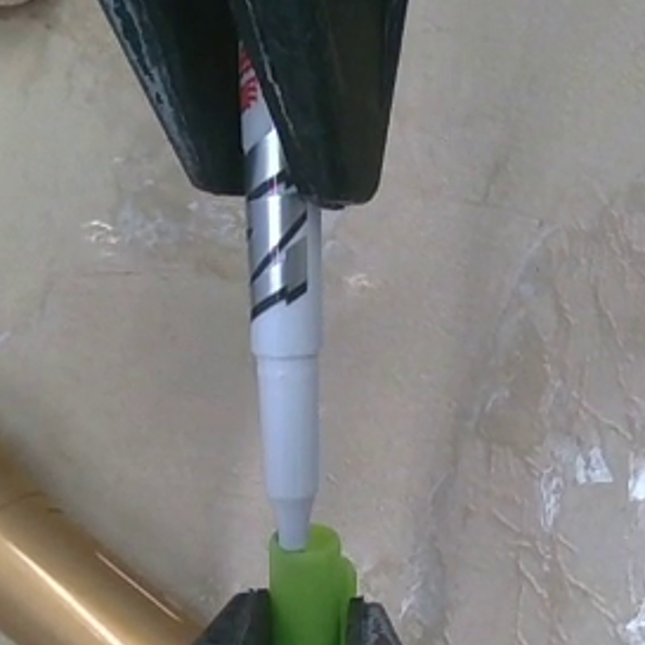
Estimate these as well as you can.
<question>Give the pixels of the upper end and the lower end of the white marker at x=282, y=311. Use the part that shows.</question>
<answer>x=261, y=52 and x=302, y=549</answer>
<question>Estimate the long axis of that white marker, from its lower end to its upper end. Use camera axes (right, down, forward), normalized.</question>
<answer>(-0.06, -0.98, -0.17)</answer>
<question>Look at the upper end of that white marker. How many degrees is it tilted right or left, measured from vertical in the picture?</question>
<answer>5 degrees left.</answer>
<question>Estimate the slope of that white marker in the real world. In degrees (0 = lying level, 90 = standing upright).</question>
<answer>32 degrees.</answer>
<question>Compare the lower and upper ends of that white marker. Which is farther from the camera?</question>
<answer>Lower.</answer>
